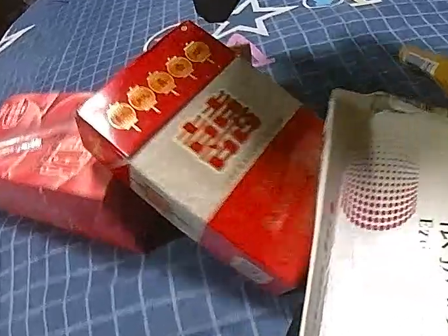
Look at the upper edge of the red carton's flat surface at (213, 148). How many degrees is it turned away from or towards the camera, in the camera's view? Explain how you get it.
Normal (right, down, forward): (0.12, -0.41, -0.90)
Result: away from the camera by 27 deg
